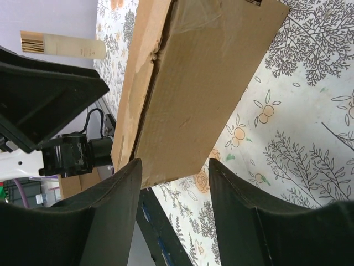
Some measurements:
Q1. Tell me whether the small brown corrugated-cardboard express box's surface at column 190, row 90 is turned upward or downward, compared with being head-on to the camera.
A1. down

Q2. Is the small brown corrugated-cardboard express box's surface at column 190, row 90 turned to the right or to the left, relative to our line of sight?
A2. right

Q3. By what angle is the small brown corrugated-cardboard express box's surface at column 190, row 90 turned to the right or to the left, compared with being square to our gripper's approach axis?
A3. right by 30°

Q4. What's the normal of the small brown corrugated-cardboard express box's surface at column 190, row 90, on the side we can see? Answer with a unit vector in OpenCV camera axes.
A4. x=0.50, y=0.65, z=-0.57

